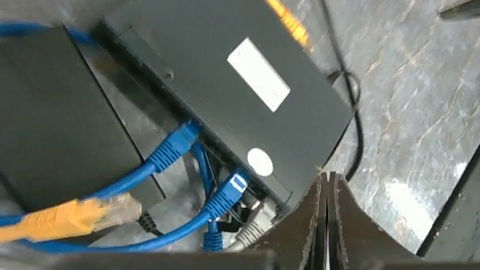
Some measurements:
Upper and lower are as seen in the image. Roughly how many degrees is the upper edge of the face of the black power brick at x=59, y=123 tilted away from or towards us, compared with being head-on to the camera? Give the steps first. Normal (right, down, forward): (0.40, -0.07, -0.91)
Result: Away by 6 deg
